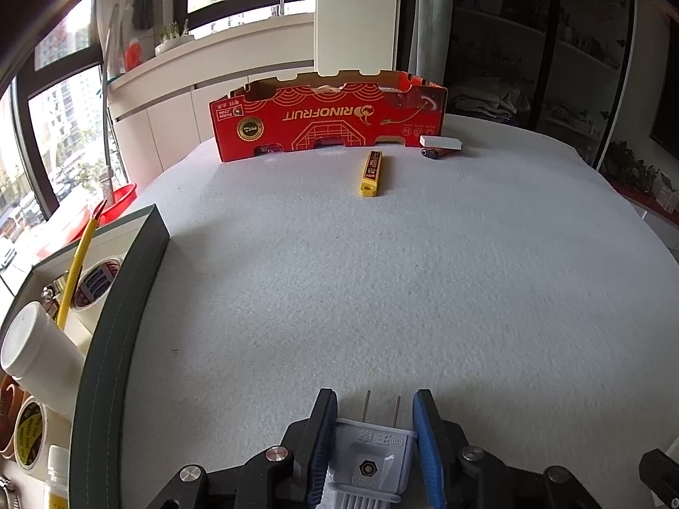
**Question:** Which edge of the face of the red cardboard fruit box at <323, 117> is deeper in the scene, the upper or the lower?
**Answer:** Lower.

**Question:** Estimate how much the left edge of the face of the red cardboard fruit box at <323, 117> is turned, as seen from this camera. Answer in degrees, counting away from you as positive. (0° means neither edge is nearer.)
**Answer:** 0

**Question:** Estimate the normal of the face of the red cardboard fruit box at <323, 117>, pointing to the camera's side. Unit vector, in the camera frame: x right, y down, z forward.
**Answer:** (0.05, 0.66, -0.75)

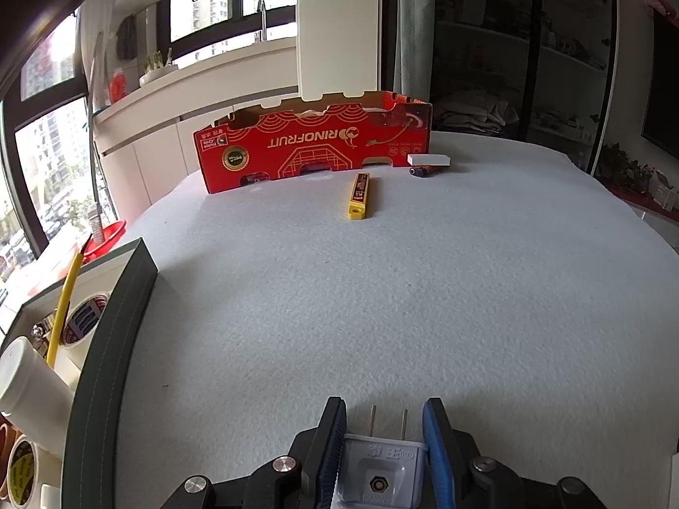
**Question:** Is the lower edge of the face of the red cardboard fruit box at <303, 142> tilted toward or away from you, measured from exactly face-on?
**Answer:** Away.

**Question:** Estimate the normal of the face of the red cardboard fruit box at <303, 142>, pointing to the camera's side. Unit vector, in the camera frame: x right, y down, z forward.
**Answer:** (0.10, 0.57, -0.82)

